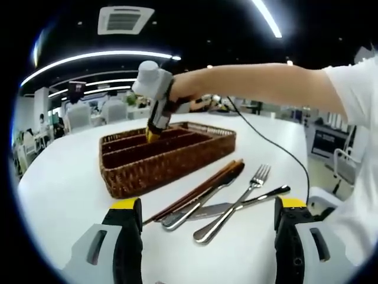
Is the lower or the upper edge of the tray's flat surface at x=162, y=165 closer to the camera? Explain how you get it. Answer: Normal (right, down, forward): x=0.62, y=0.16, z=-0.77
Result: upper
